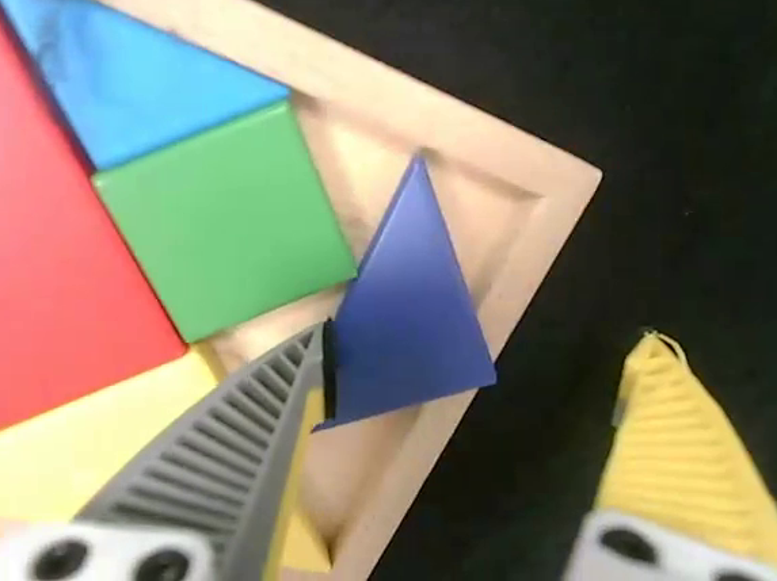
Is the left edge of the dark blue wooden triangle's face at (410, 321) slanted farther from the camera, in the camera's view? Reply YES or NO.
NO
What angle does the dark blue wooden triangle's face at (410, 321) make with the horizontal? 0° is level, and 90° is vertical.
6 degrees
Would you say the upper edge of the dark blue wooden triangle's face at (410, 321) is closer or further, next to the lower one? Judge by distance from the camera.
closer
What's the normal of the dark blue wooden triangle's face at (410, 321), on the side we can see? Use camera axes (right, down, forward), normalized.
[0.12, 0.42, -0.90]
